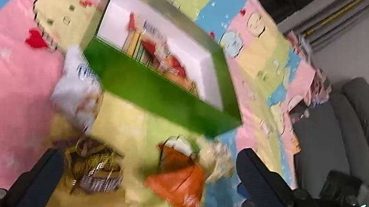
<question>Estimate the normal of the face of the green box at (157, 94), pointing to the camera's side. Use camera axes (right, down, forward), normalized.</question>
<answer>[0.03, 0.84, -0.54]</answer>
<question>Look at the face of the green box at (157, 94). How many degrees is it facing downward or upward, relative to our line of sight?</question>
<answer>Downward by 55 deg.</answer>
